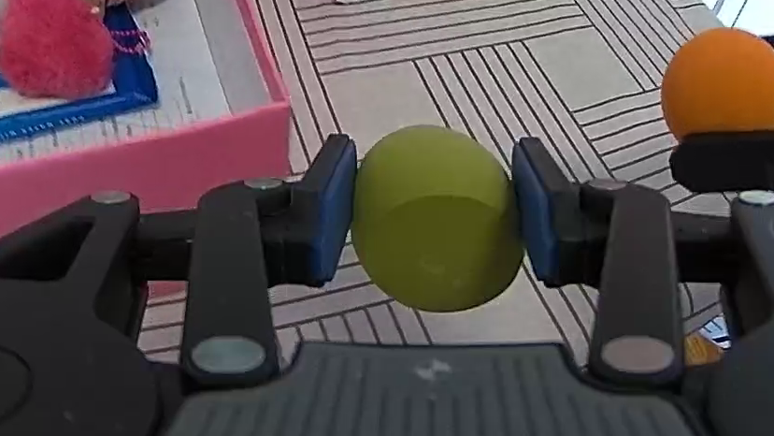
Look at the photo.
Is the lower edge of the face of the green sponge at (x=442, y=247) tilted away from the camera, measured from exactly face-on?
yep
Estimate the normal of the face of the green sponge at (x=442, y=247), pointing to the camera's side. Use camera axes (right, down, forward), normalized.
[-0.09, 0.48, -0.87]
